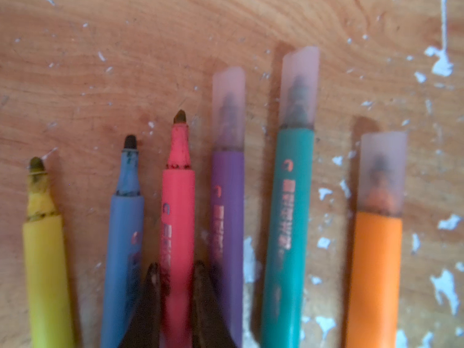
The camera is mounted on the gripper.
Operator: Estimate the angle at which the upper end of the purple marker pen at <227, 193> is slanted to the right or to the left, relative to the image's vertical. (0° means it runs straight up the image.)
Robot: 0°
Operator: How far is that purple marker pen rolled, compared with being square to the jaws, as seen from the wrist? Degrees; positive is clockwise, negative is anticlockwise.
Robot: 2
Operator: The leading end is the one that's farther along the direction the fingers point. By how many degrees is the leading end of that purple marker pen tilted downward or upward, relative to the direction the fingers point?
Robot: Up by 58°
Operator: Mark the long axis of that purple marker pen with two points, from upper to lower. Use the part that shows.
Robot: <227, 67> and <228, 345>
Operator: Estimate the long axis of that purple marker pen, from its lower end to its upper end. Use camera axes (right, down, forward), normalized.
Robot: [0.00, -1.00, 0.02]
